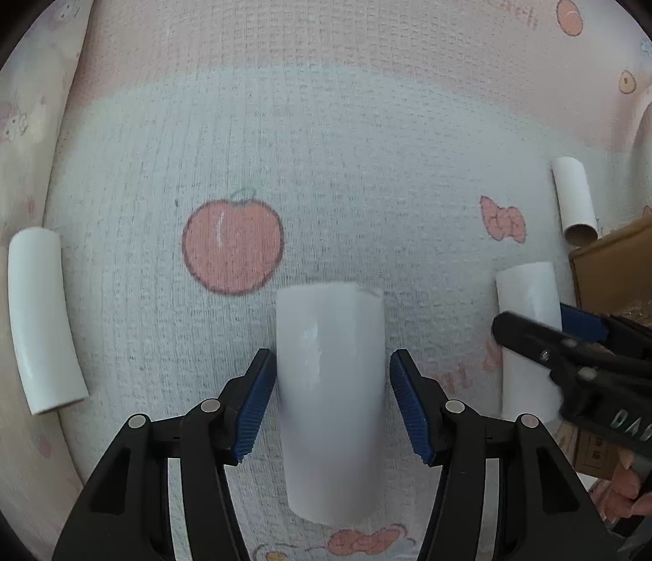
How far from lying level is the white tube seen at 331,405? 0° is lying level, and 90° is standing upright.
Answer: 3 degrees
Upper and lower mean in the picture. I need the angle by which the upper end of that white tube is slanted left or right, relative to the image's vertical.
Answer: 0 degrees
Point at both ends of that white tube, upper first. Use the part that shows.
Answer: 332,283 and 331,525
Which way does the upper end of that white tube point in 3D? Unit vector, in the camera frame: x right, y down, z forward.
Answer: [0.01, -0.99, 0.14]
